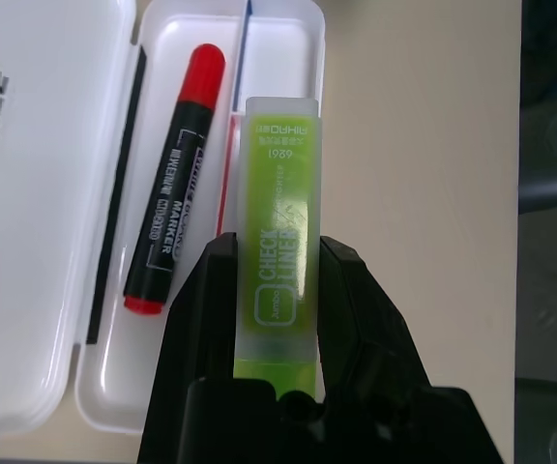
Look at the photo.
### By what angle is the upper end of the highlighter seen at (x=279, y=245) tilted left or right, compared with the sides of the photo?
right by 2°

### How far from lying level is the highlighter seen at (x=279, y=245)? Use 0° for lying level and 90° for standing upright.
7°

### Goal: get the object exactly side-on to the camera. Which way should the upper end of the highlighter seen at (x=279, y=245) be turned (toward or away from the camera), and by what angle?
turn it toward the camera by 3°

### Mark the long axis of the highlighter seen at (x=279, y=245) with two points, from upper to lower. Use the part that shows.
(x=284, y=98) and (x=273, y=395)

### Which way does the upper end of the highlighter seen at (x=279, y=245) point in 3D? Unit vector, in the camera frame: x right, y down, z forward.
[0.03, -1.00, 0.09]

